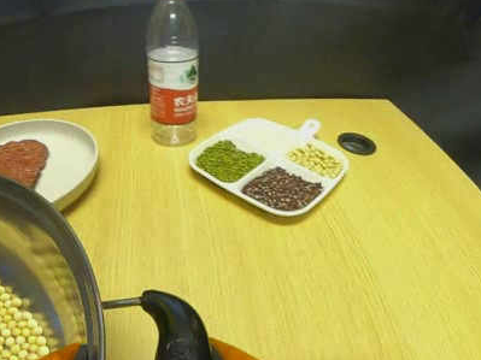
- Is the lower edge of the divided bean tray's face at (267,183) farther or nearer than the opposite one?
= nearer
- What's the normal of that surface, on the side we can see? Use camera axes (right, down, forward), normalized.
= [0.05, -0.74, -0.67]
